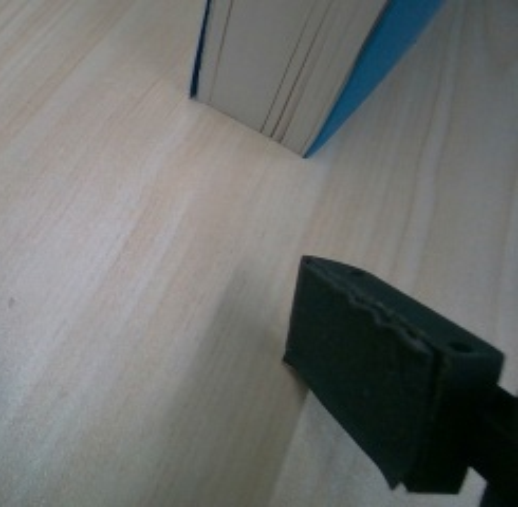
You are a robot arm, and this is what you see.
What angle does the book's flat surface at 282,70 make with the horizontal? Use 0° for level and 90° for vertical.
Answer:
87°
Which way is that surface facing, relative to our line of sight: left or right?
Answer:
left
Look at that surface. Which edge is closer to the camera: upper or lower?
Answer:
the upper edge
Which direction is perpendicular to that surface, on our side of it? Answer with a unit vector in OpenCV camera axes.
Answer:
[-0.43, 0.65, -0.63]
